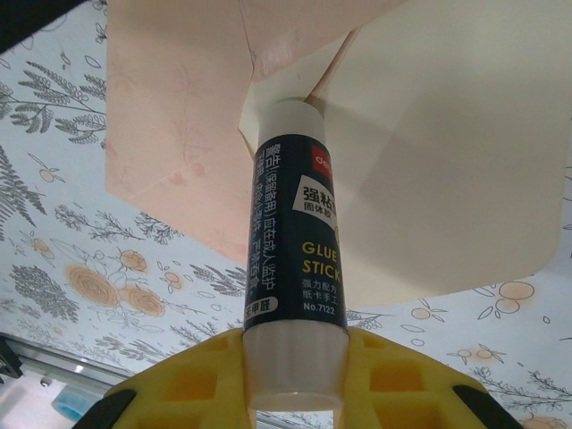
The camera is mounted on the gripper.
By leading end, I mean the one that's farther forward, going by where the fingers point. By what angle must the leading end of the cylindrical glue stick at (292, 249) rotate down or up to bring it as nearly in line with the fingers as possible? turn it down by 34°
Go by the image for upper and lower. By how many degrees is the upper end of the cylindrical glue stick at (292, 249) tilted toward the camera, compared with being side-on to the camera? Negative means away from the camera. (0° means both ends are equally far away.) -30
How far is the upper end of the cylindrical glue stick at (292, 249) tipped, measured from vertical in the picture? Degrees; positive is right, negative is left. -2
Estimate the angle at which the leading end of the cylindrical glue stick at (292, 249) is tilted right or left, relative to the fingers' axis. left by 1°
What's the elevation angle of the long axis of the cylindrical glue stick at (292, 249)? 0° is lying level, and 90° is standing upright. 62°
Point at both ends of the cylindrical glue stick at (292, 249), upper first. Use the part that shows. (287, 100) and (298, 410)
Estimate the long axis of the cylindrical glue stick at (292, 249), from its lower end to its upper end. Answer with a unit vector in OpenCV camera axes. x=-0.02, y=-0.86, z=0.51
